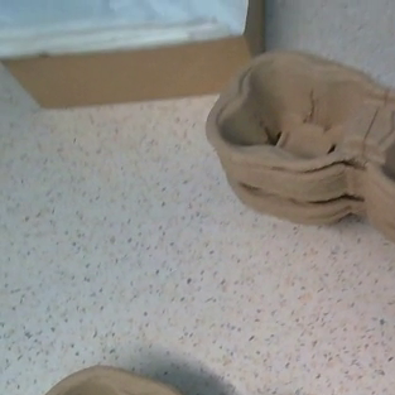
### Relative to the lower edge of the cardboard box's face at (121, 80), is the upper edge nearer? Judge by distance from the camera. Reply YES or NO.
YES

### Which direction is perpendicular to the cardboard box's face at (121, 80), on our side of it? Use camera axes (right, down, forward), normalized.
(-0.06, 0.84, -0.54)

